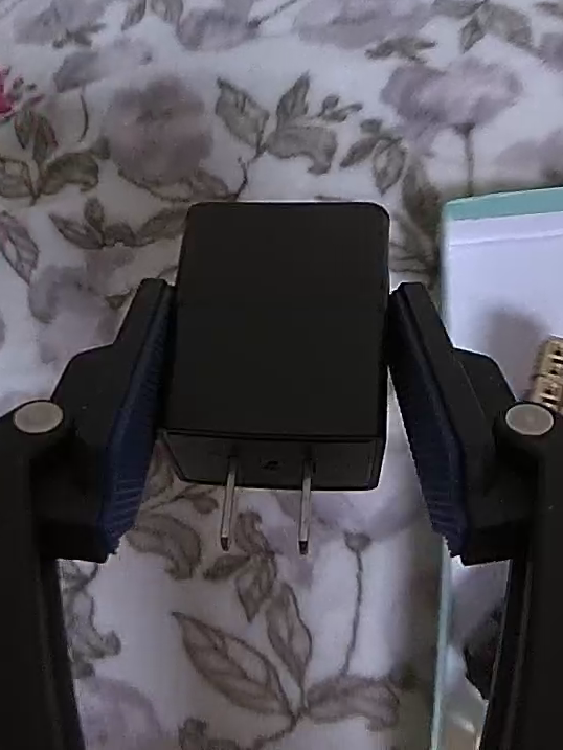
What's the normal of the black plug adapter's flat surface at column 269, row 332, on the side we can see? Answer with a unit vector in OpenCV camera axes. [-0.04, -0.44, -0.90]
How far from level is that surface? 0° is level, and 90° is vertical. 14 deg
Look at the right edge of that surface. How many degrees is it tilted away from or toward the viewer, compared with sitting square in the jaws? 3 deg toward
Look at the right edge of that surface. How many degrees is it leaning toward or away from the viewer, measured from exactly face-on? 4 deg toward
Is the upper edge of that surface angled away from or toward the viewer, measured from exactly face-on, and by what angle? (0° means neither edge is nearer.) 30 deg away
